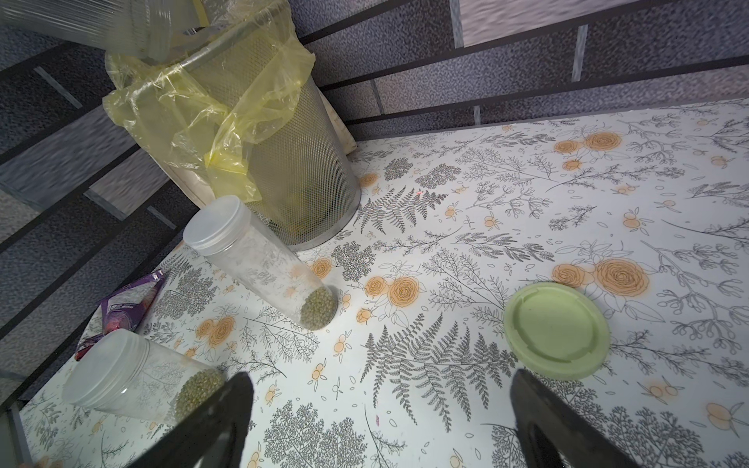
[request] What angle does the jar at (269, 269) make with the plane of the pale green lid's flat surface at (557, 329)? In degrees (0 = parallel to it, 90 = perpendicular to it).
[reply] 86°.
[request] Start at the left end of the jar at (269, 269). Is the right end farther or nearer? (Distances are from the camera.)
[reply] Farther.
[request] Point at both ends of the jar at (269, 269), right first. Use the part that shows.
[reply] (330, 321) and (199, 210)
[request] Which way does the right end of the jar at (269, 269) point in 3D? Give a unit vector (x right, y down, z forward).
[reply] (0.37, 0.61, 0.71)
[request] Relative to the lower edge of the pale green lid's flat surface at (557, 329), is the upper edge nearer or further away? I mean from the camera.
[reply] Further away.
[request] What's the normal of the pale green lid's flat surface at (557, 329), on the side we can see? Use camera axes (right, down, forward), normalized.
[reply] (-0.35, -0.66, -0.67)
